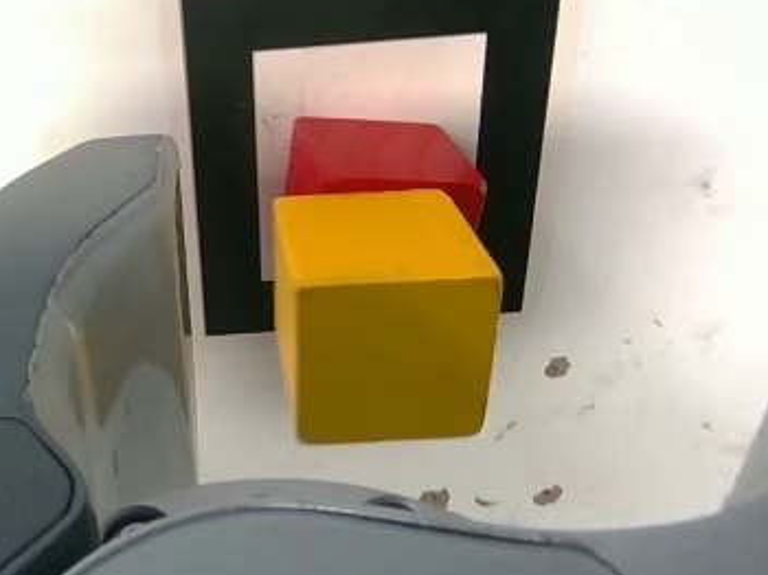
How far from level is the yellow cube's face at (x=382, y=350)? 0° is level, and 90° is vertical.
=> 2°.
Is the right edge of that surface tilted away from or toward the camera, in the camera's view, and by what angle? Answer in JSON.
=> {"direction": "away", "degrees": 14}
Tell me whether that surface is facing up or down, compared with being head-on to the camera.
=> Down.
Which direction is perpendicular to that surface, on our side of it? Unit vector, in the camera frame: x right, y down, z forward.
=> (0.20, 0.50, -0.84)
